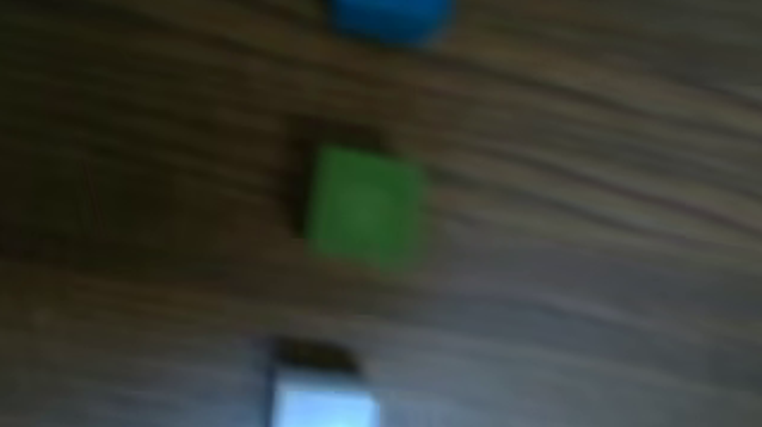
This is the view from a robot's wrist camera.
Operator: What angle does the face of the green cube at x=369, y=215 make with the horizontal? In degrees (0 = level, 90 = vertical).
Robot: 2°.
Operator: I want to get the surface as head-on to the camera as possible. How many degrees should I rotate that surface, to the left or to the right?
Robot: Turn it to the left by 6°.
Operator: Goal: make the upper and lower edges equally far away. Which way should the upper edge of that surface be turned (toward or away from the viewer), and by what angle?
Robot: Turn it toward the viewer by 2°.
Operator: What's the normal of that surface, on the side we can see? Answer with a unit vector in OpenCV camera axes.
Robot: x=0.12, y=-0.04, z=-0.99
